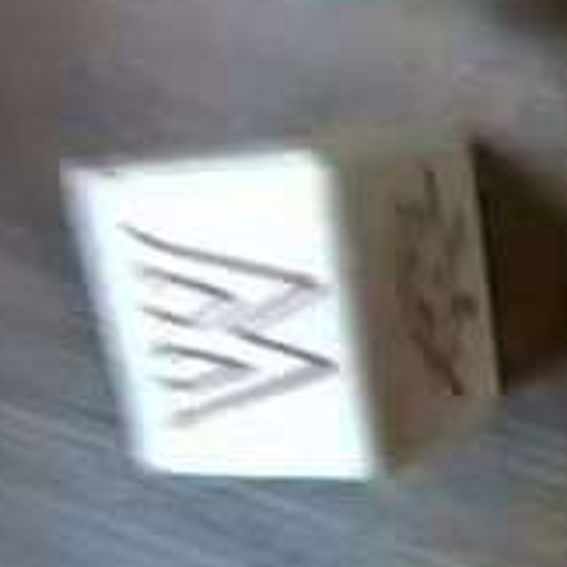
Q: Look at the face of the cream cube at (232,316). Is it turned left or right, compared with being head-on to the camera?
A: left
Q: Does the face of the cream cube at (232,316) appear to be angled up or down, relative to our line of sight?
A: down
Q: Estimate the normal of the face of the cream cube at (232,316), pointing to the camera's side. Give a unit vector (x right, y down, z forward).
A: x=-0.54, y=0.22, z=-0.81
